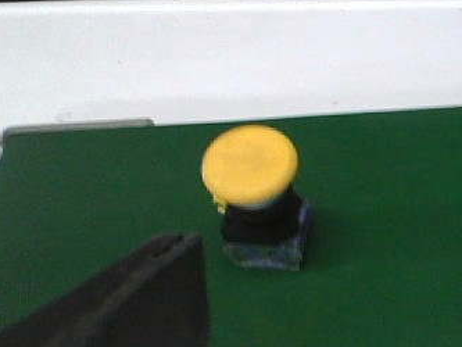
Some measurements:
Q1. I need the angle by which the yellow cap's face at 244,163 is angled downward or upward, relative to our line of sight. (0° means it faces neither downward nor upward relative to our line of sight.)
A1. Upward by 30°

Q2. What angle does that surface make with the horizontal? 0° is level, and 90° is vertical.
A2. 6°

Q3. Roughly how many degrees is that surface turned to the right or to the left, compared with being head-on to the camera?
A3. To the left by 6°

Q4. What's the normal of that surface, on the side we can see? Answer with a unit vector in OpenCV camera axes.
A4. [-0.11, -0.49, -0.86]

